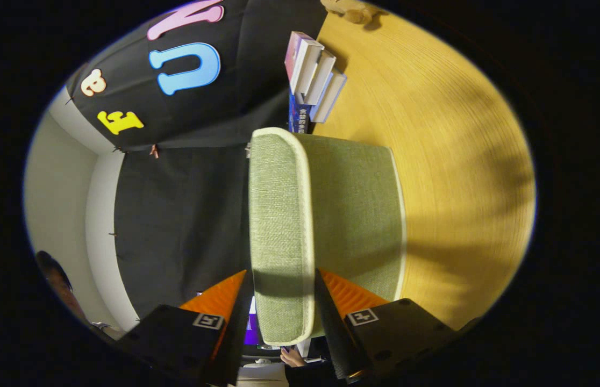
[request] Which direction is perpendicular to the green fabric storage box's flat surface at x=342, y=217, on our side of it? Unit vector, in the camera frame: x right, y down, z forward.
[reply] x=0.37, y=-0.17, z=-0.91
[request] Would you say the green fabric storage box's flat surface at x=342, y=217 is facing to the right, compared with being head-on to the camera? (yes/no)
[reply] Yes
